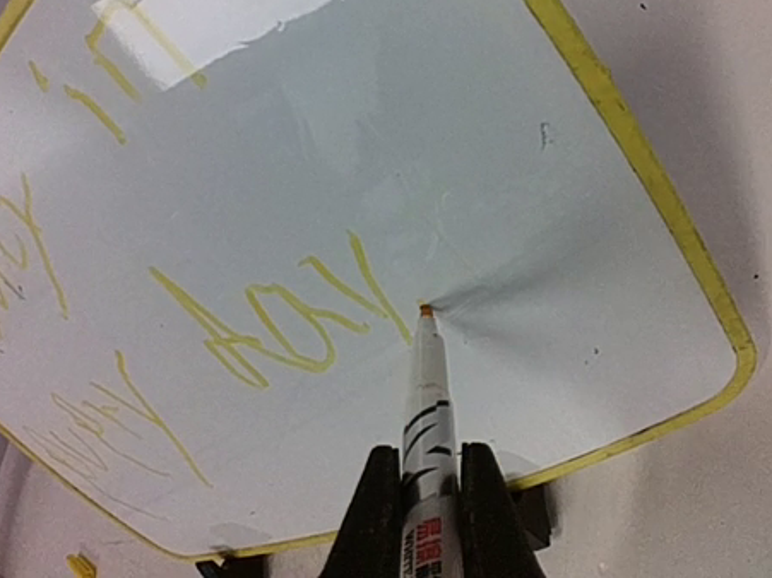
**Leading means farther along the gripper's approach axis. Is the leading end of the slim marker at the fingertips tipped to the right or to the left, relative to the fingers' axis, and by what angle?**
0 degrees.

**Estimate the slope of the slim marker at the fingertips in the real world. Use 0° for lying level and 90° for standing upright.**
31 degrees.

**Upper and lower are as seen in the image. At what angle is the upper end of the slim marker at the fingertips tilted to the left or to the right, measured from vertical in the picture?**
0 degrees.

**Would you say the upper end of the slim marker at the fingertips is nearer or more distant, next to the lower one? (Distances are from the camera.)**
More distant.

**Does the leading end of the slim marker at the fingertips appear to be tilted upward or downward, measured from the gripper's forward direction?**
Down.

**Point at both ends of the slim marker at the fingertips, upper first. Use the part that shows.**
(430,306) and (428,577)

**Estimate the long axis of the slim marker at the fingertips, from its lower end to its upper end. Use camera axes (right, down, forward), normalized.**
x=0.07, y=-0.37, z=0.92

